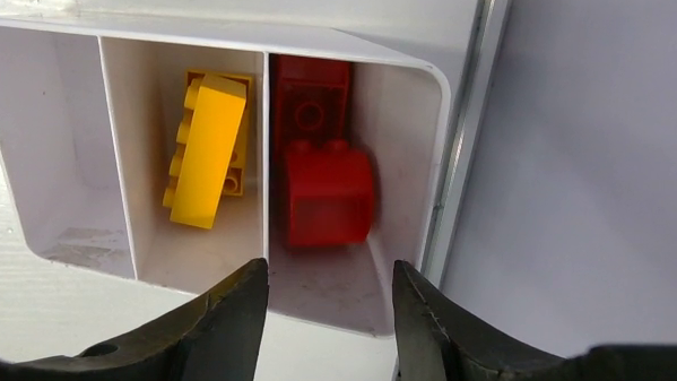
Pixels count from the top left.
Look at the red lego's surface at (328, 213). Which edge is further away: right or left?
right

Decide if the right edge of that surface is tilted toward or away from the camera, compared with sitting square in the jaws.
away

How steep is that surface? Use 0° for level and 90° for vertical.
4 deg

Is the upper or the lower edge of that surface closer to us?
upper

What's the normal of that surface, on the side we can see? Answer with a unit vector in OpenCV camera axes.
(0.15, 0.35, -0.92)

